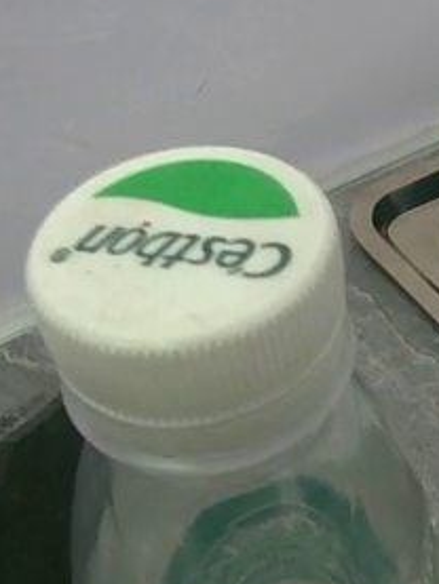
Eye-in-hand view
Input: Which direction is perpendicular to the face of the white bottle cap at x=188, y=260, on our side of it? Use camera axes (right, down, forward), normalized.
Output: (-0.15, -0.66, -0.73)
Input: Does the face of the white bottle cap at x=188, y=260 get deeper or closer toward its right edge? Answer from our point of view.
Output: closer
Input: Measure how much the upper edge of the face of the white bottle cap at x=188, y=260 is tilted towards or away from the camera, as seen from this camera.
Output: away by 44 degrees
